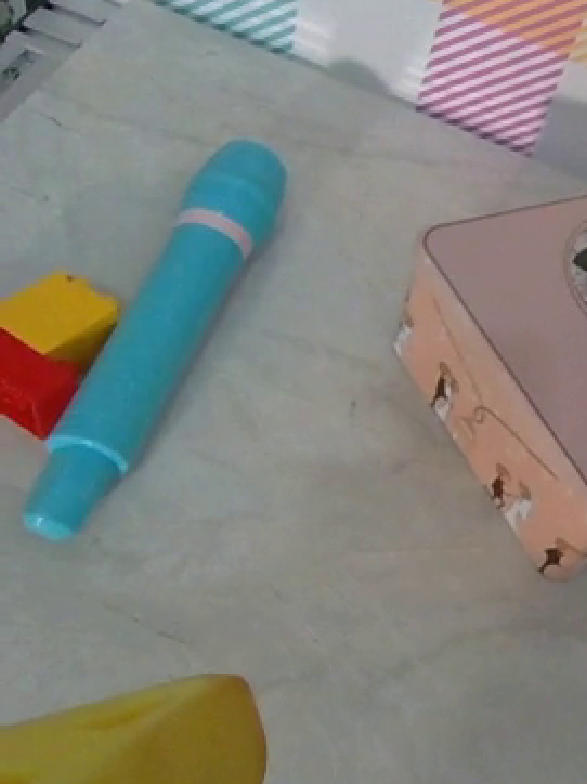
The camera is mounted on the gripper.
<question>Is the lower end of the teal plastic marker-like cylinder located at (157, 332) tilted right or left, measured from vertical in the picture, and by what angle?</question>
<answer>28° left</answer>
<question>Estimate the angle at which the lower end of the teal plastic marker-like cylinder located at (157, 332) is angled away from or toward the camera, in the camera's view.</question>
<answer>31° toward the camera</answer>
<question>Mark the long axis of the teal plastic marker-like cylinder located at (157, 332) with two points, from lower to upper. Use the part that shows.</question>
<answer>(46, 537) and (260, 144)</answer>
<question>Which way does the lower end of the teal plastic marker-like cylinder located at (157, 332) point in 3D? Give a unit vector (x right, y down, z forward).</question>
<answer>[-0.31, 0.82, -0.48]</answer>
